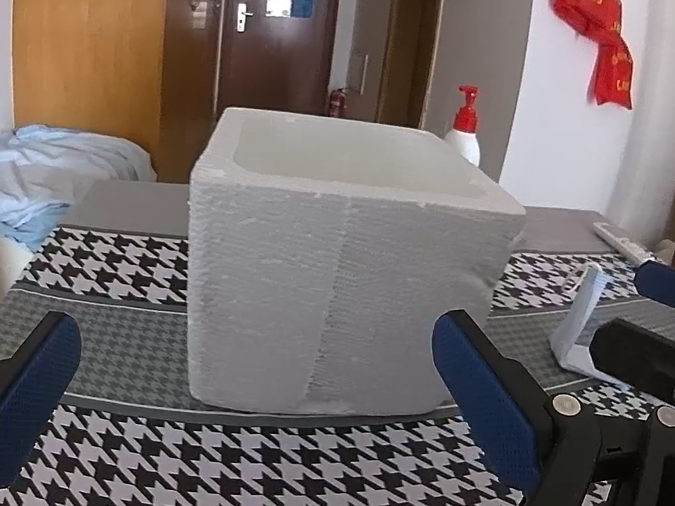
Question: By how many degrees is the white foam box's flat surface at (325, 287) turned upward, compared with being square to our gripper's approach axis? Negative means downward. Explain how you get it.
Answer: Normal (right, down, forward): x=0.14, y=0.51, z=-0.85
Fingers: x=-0.19, y=-0.40, z=0.90
Result: -7

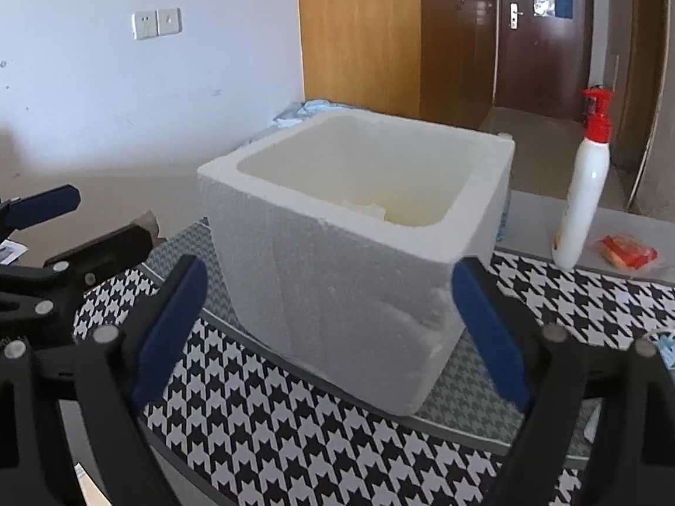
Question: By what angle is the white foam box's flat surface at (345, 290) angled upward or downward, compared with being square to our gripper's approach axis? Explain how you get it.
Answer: Normal (right, down, forward): x=-0.55, y=0.53, z=-0.64
Fingers: x=-0.02, y=-0.49, z=0.87
Result: 11° downward

